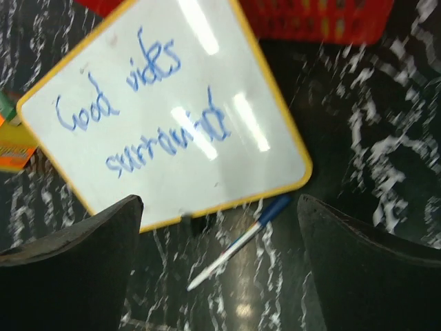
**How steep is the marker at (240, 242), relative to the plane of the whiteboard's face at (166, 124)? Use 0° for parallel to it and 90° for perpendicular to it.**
18 deg

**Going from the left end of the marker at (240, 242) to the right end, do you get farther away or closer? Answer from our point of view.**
closer

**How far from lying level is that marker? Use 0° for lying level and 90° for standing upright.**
1 deg

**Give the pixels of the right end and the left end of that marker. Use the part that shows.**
(289, 196) and (188, 291)

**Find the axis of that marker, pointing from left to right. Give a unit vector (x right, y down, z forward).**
(0.66, -0.71, -0.24)

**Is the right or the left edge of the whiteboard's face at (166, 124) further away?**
left

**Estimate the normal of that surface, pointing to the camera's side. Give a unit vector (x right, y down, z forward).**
(-0.31, 0.44, -0.84)

